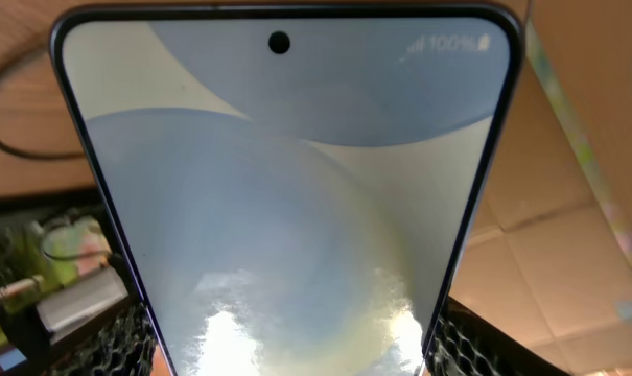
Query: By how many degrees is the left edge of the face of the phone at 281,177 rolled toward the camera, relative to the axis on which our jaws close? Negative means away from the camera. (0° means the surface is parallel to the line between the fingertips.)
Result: -1
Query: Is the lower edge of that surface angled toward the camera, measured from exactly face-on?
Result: No.
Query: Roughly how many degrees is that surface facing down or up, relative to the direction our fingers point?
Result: 3 degrees down.
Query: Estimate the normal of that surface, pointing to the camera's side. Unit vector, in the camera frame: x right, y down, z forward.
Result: x=0.03, y=0.48, z=-0.87
